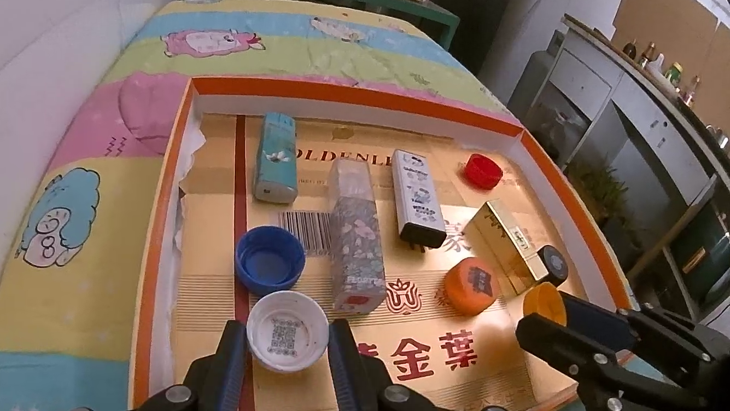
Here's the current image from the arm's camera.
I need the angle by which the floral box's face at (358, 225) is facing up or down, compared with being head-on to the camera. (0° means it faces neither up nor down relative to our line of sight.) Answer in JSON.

{"direction": "up", "degrees": 37}

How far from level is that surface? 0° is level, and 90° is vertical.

5 deg

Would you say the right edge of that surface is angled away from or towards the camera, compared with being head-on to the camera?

away

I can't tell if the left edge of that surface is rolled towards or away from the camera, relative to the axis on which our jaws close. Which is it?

towards

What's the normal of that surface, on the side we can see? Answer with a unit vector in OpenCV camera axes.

(0.34, -0.62, -0.71)

